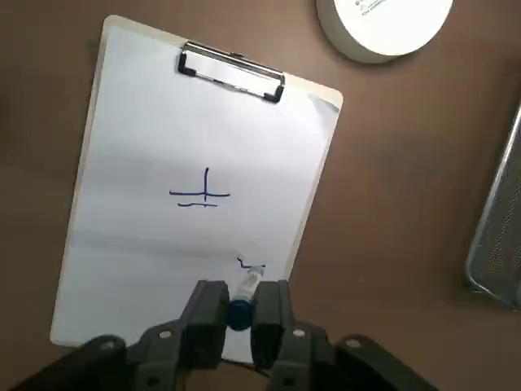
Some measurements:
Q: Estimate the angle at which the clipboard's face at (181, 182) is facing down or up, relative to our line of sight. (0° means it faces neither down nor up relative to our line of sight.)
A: 10° down.
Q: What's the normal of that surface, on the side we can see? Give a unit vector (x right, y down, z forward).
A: [0.19, 0.22, -0.96]
